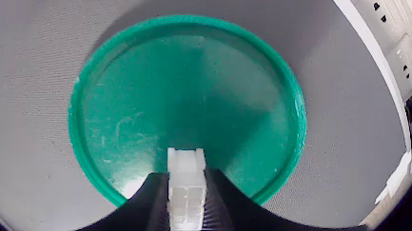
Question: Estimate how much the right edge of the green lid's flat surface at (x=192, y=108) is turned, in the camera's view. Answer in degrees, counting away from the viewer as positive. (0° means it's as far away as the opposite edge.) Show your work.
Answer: Normal (right, down, forward): x=0.05, y=0.28, z=-0.96
Result: 0

